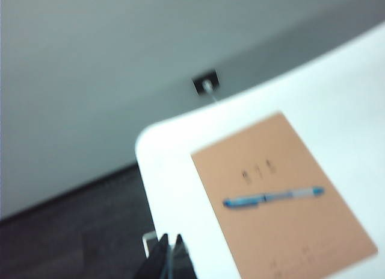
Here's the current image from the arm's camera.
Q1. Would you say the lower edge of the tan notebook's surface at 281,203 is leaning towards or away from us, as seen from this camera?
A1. towards us

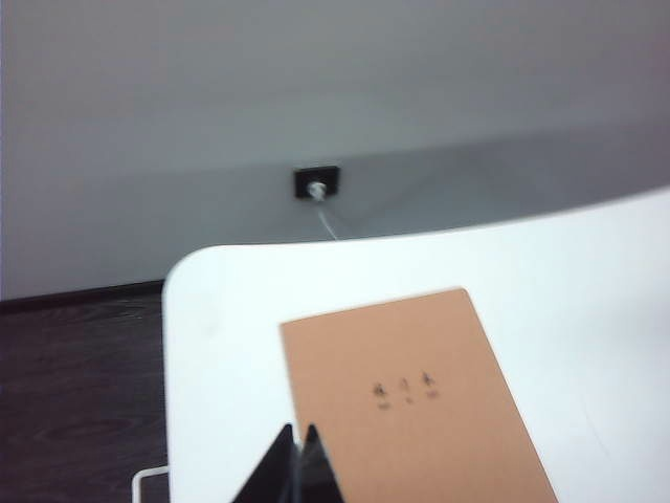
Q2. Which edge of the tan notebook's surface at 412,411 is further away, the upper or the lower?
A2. the upper edge

